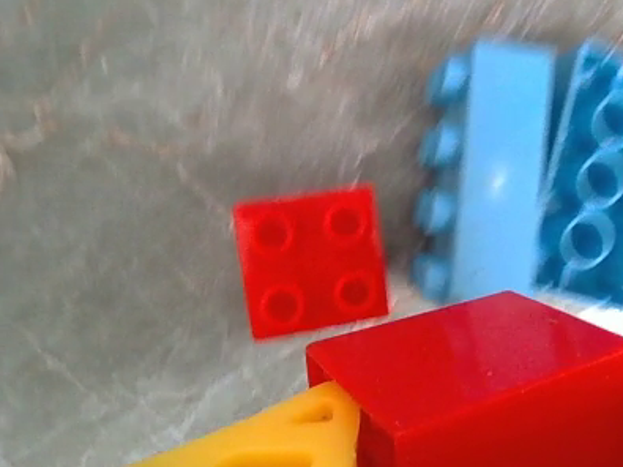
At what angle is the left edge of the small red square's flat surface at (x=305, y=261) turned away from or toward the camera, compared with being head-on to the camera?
0 degrees.
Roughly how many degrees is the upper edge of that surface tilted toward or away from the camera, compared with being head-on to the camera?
Toward the camera by 5 degrees.
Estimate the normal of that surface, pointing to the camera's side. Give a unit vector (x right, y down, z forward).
[0.00, 0.05, -1.00]
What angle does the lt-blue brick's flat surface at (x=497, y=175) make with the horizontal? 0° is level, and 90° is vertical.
1 degree.
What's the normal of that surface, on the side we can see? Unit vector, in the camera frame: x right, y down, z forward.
[-0.01, 0.05, -1.00]
